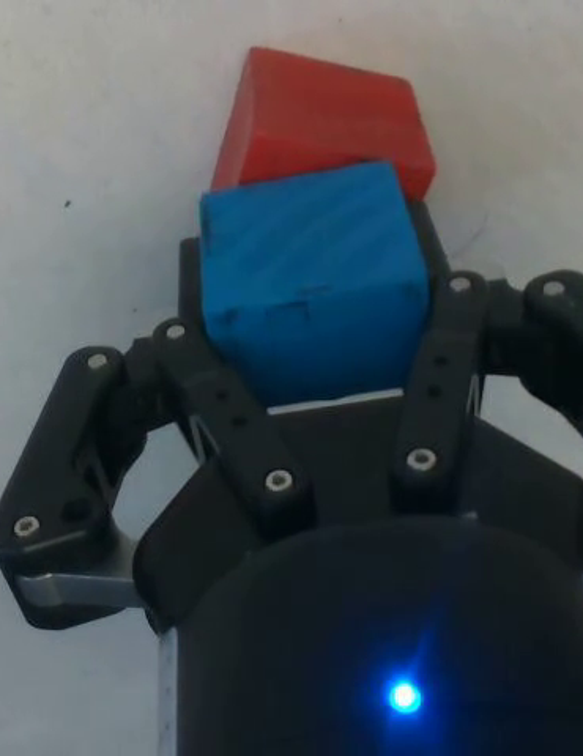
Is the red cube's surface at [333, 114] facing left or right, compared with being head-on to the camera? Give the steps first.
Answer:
Normal (right, down, forward): (0.27, -0.71, -0.65)
Result: Right.
